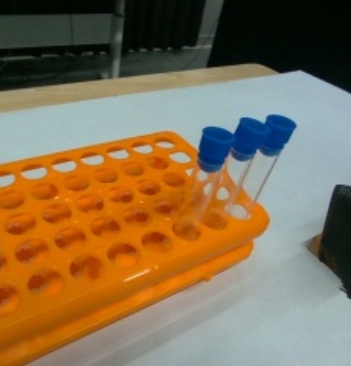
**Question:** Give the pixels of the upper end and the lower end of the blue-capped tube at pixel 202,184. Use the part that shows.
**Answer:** 221,128 and 183,239

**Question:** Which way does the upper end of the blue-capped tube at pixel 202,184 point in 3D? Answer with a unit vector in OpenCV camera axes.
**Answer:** [0.19, -0.73, -0.65]

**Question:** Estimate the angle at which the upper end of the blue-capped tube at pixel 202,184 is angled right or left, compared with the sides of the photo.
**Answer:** Right by 19 degrees.

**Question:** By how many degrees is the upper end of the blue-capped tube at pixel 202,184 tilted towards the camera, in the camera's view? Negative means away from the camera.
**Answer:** 41

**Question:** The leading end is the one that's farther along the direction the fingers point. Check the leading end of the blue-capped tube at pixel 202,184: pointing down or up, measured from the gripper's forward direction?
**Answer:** Down.

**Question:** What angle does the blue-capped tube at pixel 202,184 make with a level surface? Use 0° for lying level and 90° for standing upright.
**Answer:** 87 degrees.

